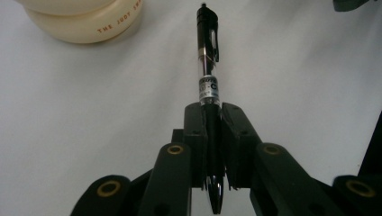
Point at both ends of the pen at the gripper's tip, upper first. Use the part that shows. column 204, row 3 and column 216, row 213
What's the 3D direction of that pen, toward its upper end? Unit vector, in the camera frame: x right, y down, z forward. [-0.01, -0.93, 0.36]
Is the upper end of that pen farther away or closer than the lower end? Farther away
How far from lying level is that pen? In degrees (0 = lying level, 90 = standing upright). 2 degrees
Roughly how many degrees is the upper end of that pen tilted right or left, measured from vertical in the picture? 3 degrees left
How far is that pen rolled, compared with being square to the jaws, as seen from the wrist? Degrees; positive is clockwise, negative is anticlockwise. -1
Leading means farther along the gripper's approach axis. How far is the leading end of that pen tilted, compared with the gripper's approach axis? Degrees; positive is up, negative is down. 51
